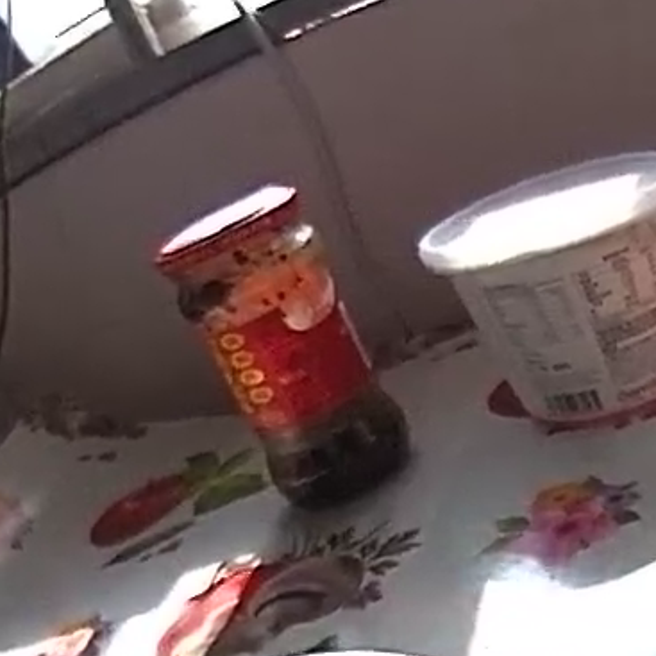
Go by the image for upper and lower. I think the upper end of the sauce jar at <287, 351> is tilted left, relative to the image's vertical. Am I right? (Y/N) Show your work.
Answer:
Ends: upper <217, 209>; lower <358, 494>
Result: Y
